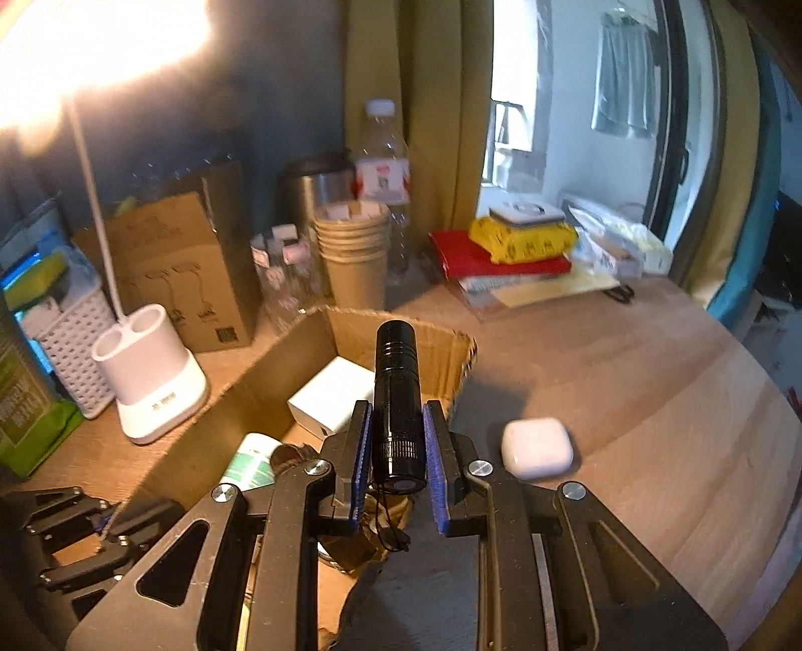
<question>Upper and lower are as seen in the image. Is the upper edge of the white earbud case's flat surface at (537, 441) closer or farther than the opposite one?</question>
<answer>farther</answer>
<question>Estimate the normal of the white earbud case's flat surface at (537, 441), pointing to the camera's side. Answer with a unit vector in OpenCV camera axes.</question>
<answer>(-0.03, -0.80, -0.60)</answer>
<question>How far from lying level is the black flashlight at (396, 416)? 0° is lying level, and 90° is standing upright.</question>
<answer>3°</answer>
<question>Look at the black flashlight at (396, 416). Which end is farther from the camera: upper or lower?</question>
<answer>upper</answer>
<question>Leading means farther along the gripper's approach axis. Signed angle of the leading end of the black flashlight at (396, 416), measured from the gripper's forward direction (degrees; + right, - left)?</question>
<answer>-1</answer>
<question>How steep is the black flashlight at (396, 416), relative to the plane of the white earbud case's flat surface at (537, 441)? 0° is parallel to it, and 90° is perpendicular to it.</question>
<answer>4°</answer>
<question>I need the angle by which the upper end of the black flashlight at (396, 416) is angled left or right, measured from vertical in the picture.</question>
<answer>left by 1°</answer>
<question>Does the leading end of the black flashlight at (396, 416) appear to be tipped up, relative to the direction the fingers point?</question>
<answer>yes</answer>
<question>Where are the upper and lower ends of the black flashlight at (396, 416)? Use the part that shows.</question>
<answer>(395, 320) and (398, 511)</answer>
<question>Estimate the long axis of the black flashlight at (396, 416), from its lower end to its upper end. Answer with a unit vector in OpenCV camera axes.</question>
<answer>(-0.02, -0.65, 0.76)</answer>
